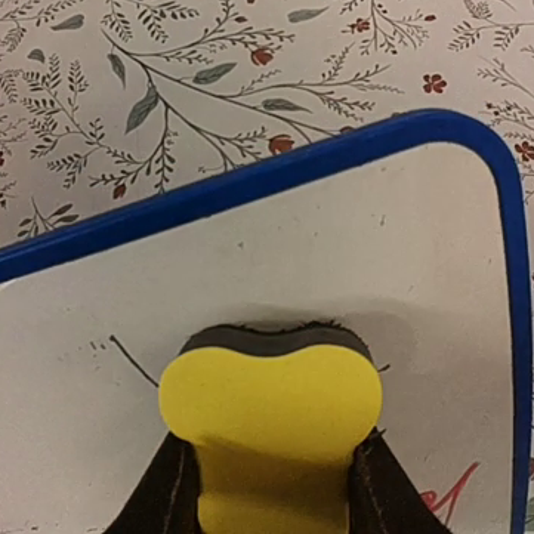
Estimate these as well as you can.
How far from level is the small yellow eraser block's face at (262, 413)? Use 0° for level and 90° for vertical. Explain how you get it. Normal (right, down, forward): (-0.09, 0.08, -0.99)
Up: (-0.12, -0.33, -0.94)
Result: 24°.
